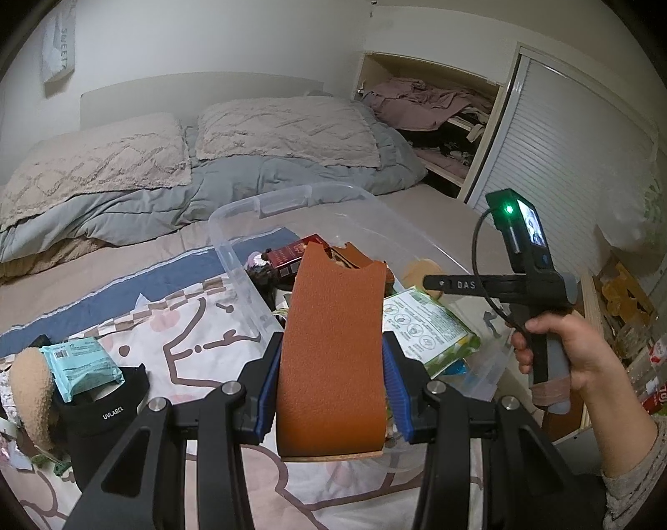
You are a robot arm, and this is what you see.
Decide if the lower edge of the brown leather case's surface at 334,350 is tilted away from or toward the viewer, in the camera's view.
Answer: toward
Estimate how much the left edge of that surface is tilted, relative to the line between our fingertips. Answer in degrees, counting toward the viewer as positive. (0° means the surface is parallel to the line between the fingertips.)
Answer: 4
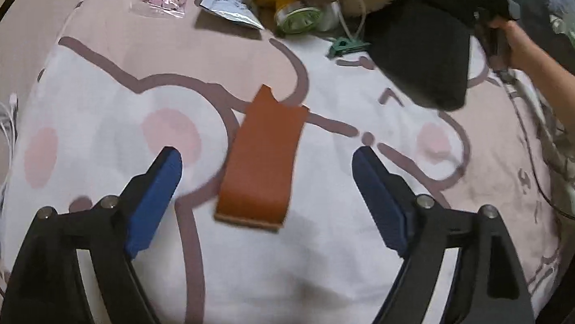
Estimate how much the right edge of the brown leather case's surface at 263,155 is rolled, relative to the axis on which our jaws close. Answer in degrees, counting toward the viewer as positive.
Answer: -11
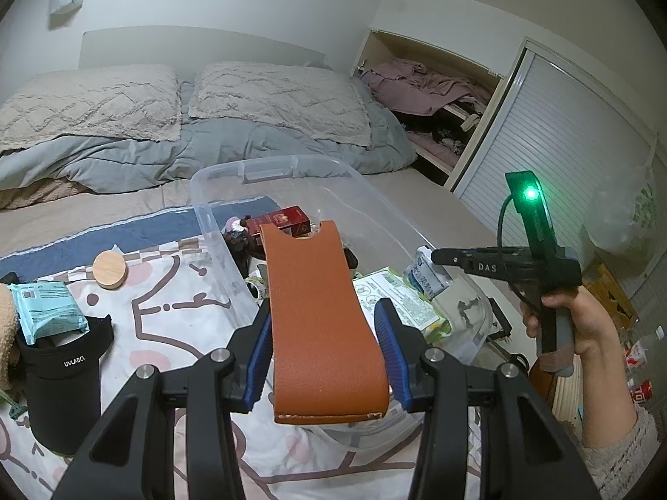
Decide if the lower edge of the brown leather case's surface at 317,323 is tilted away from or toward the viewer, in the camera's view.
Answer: toward
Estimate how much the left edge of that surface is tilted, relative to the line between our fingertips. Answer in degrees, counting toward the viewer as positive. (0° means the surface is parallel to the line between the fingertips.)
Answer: 6
